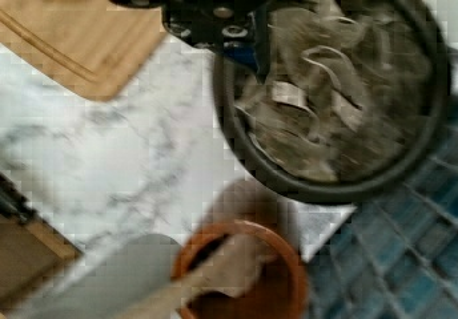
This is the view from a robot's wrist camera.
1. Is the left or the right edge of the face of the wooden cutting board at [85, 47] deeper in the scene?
left
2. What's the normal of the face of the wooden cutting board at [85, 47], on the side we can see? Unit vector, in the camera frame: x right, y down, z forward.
(-0.14, 0.15, -0.98)
